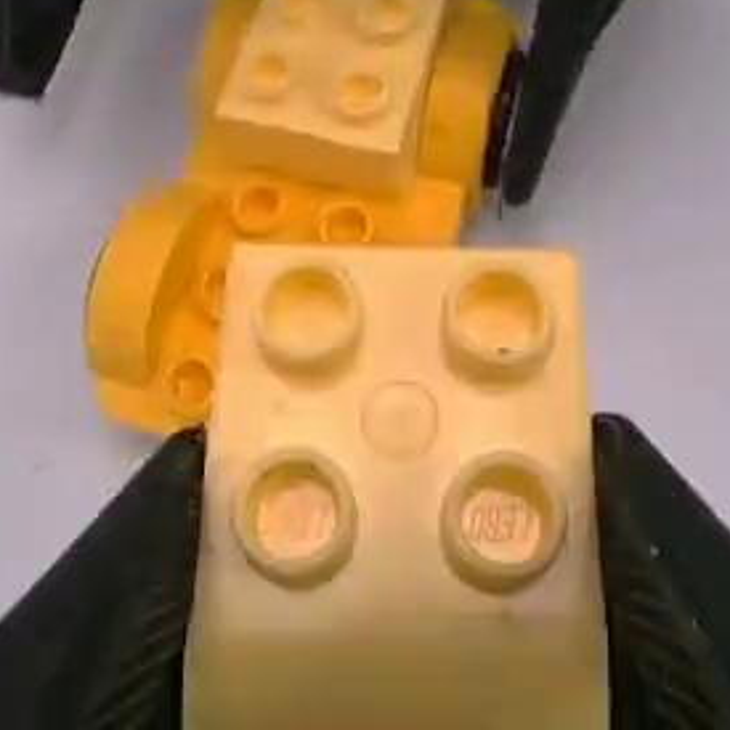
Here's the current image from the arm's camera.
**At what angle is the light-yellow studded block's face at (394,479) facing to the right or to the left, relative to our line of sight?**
0 degrees

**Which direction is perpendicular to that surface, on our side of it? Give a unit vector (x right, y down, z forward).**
[-0.02, -0.22, -0.98]

